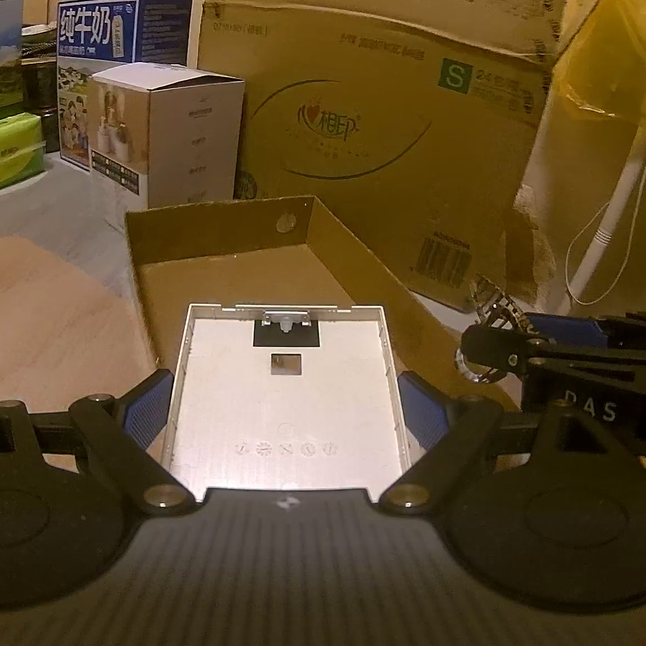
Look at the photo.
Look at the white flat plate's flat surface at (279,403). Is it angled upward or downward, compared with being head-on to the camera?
Upward
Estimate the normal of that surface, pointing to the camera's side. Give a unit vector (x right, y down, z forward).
x=0.07, y=-0.62, z=-0.78
